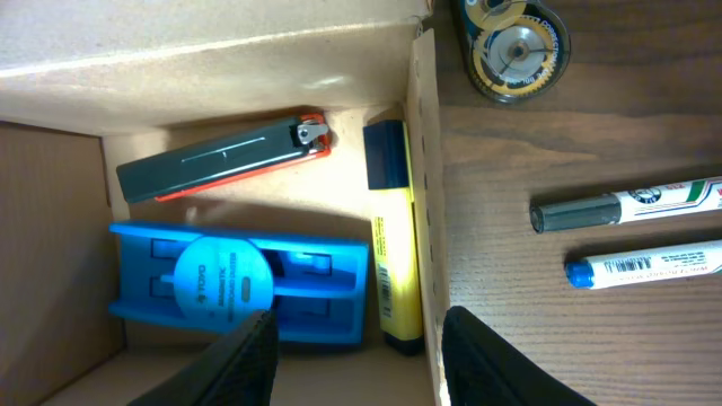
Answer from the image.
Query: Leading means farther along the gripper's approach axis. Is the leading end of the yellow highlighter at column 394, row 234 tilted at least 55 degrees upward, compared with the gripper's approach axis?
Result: yes
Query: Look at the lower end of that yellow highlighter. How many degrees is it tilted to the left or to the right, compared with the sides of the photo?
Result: to the right by 5 degrees
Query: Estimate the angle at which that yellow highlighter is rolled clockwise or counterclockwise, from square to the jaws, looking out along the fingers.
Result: counterclockwise by 6 degrees
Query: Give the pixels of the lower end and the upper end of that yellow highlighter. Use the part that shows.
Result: column 404, row 355 and column 384, row 121
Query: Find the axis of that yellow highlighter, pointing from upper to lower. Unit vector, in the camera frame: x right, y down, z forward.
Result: x=0.09, y=1.00, z=0.04
